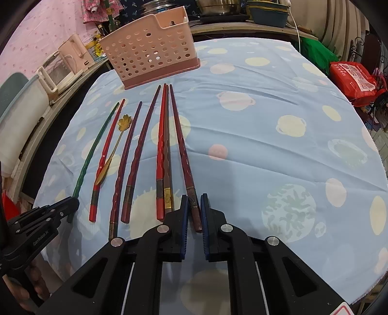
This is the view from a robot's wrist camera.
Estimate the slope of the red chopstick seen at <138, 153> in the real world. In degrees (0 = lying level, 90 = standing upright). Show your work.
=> Ends: upper <160, 85>; lower <124, 223>
Axis, lower to upper (right, down, forward): [0.01, -0.83, 0.55]
Up: [-0.23, -0.53, -0.81]
Result: 1°
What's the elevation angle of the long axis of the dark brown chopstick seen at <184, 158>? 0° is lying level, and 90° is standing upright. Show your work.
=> Ends: lower <200, 231>; upper <170, 84>
Axis, upper to lower (right, down, forward): [0.19, 0.79, -0.58]
Up: [-0.23, -0.53, -0.81]
Result: 1°
